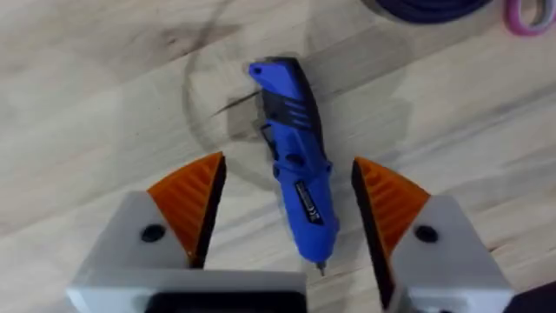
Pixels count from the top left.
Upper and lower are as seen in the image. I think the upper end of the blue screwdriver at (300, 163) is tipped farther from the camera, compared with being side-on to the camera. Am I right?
nope
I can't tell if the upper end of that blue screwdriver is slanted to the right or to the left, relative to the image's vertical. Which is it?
to the left
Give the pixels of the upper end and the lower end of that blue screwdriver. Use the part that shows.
(277, 56) and (324, 275)
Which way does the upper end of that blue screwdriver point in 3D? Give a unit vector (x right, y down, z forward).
x=-0.22, y=-0.95, z=-0.23
